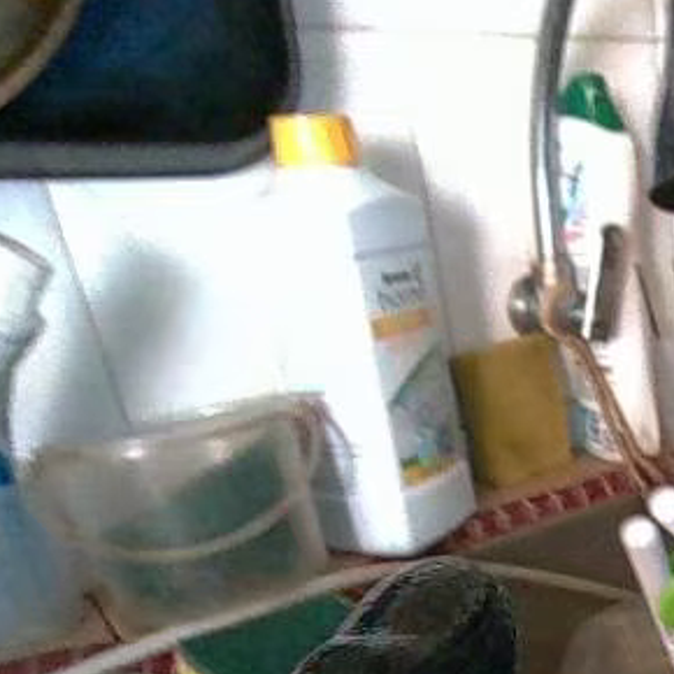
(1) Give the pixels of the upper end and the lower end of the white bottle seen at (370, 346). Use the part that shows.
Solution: (320, 113) and (415, 553)
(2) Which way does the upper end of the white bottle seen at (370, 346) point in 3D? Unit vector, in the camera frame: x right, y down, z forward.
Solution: (-0.17, -0.98, -0.11)
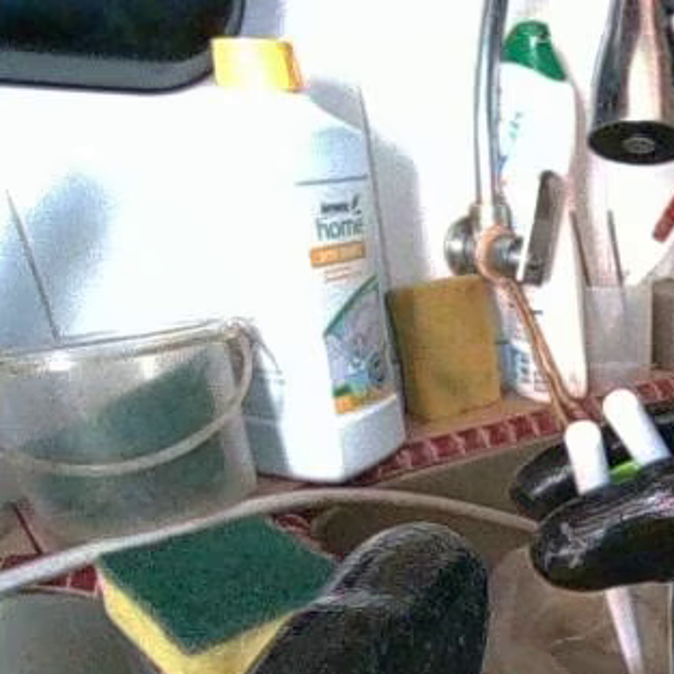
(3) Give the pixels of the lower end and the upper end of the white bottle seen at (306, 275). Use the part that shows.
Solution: (333, 481) and (276, 40)
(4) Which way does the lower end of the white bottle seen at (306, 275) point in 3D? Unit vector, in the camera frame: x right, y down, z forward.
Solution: (0.08, 0.98, 0.18)
